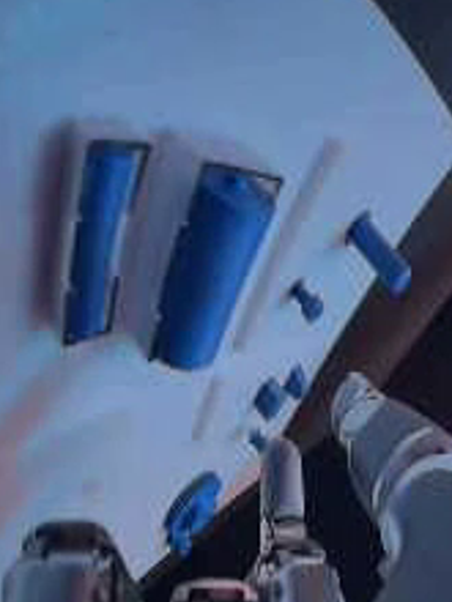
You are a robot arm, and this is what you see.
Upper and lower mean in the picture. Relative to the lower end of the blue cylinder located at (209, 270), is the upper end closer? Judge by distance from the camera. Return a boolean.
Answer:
true
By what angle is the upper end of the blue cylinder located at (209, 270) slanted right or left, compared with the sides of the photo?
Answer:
18 degrees right
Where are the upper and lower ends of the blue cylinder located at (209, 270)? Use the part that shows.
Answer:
(244, 173) and (181, 368)
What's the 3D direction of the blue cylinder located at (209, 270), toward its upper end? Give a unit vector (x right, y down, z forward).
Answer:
(0.33, -0.80, -0.50)
